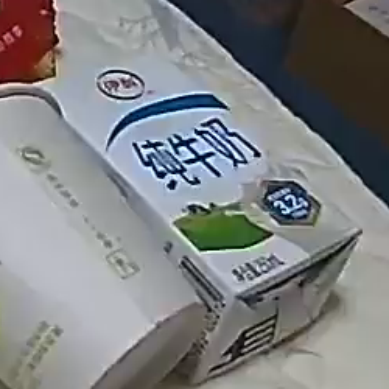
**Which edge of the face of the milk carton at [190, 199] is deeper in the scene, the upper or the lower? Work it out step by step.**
Normal (right, down, forward): x=0.31, y=-0.76, z=-0.58
Result: the upper edge

